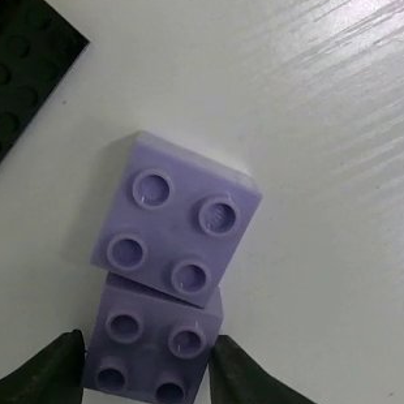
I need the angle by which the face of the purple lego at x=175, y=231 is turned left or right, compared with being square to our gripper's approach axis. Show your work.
Normal (right, down, forward): (0.09, 0.18, -0.98)
Fingers: (-0.05, -0.65, 0.75)
Result: Right by 1°
